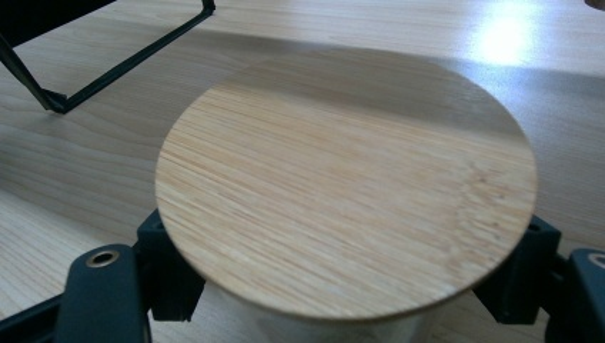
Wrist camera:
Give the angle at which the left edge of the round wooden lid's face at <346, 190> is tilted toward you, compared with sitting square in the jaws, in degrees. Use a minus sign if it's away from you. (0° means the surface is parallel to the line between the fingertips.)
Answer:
-3
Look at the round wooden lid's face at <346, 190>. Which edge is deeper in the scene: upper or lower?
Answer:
upper
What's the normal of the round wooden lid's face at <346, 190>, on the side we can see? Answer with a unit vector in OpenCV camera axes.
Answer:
x=-0.05, y=-0.66, z=-0.75
